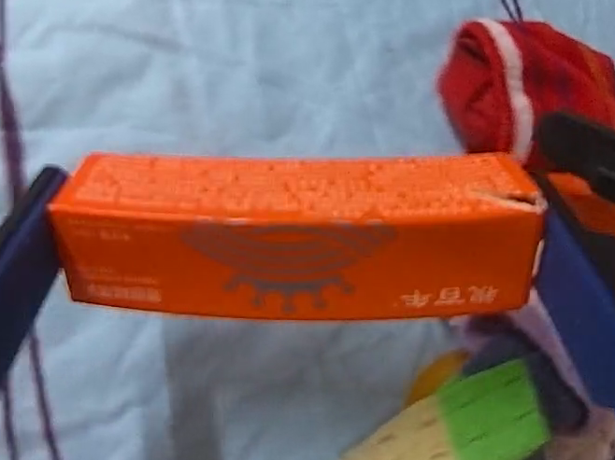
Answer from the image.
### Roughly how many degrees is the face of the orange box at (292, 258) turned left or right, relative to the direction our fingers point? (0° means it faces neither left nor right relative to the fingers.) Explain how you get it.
Normal (right, down, forward): x=-0.01, y=0.52, z=-0.85
Fingers: x=-0.03, y=-0.58, z=0.82
Result: left by 3°

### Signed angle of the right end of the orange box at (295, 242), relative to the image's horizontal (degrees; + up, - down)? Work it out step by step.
Ends: right (544, 227); left (46, 229)
Result: 0

